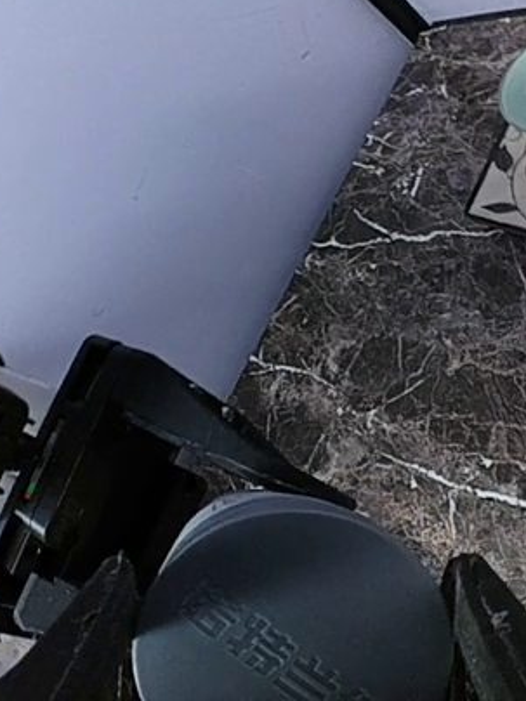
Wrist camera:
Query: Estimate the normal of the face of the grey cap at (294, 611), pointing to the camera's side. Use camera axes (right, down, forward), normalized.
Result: (-0.01, -0.26, -0.97)
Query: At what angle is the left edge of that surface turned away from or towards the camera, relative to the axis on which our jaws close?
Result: 2° towards
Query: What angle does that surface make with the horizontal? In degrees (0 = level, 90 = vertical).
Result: 49°
